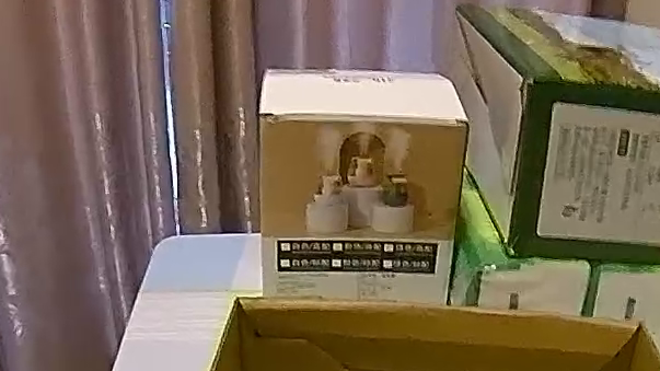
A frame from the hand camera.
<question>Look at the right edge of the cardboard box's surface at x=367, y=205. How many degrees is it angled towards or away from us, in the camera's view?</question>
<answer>3 deg away</answer>
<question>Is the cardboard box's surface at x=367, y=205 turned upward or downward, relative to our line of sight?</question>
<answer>down</answer>
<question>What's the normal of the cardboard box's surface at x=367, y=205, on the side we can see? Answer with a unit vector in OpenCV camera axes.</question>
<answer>(0.02, 0.35, -0.94)</answer>
